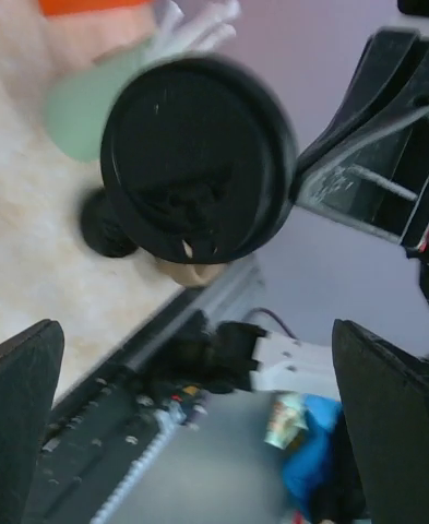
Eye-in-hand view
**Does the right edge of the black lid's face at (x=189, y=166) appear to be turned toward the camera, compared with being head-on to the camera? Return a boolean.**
True

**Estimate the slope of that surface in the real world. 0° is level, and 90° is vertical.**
84 deg

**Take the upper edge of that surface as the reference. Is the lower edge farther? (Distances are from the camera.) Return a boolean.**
True

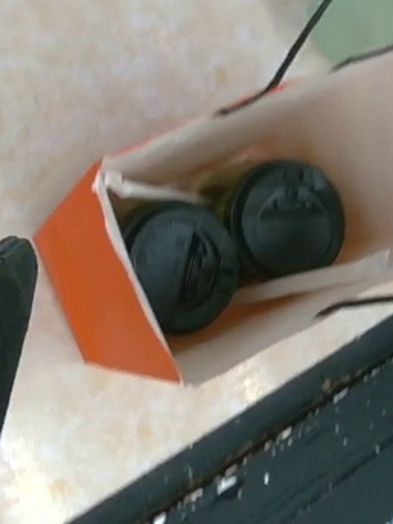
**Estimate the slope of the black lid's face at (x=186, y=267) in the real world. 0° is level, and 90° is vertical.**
10 deg

